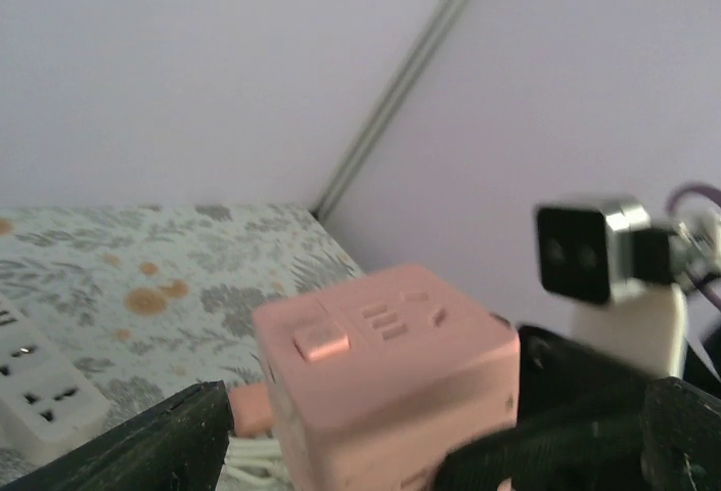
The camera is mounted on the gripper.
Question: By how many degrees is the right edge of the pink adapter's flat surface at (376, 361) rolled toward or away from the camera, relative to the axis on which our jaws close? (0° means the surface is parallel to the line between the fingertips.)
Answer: Toward the camera by 1°.

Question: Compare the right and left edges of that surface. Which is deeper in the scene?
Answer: The left edge.

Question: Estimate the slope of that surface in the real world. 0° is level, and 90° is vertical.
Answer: 36°.

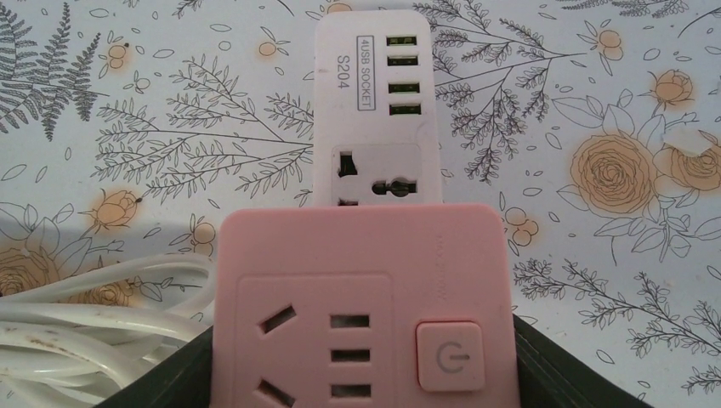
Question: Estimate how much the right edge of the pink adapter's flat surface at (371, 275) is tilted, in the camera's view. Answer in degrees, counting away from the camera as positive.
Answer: 0

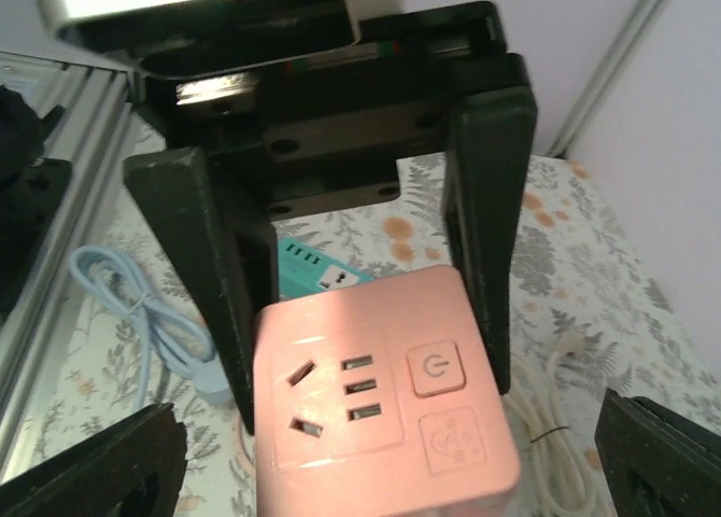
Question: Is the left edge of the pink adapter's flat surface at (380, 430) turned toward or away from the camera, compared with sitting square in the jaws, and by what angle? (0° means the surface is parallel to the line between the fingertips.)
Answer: Away from the camera by 6°.

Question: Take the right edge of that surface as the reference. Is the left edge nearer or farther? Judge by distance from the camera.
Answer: Farther.

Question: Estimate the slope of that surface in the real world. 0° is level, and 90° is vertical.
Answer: 24°.

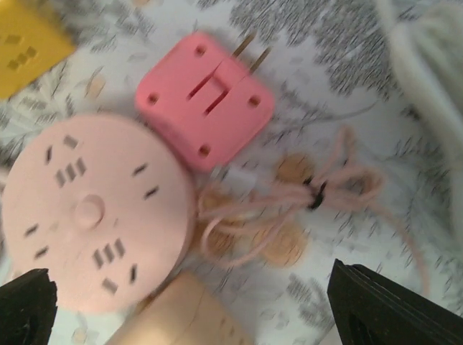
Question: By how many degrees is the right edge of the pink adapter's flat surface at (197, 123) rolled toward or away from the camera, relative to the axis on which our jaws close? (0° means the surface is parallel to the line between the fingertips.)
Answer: Toward the camera by 7°.

